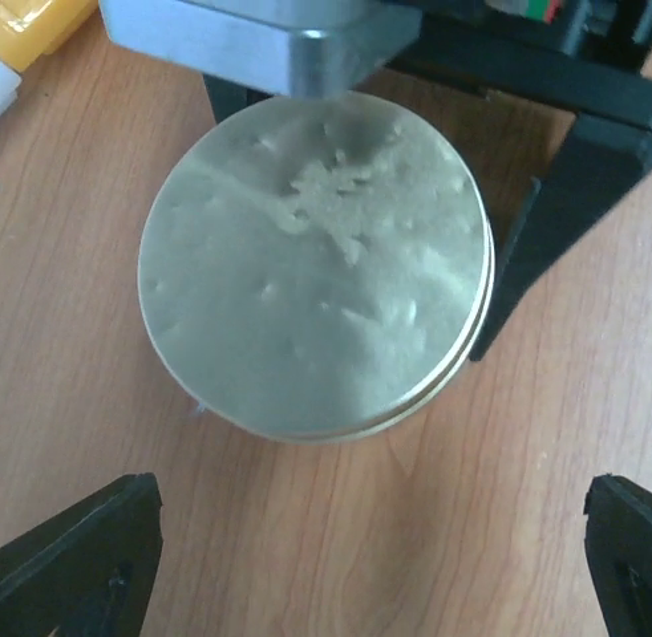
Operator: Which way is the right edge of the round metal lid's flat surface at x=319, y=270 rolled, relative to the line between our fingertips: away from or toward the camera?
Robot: Toward the camera.
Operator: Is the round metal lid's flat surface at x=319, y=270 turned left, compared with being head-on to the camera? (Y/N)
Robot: Y
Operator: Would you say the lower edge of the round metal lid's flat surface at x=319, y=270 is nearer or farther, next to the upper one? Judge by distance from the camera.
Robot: Nearer.
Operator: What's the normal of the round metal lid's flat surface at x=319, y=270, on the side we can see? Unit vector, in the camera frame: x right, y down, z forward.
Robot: (-0.24, -0.19, -0.95)
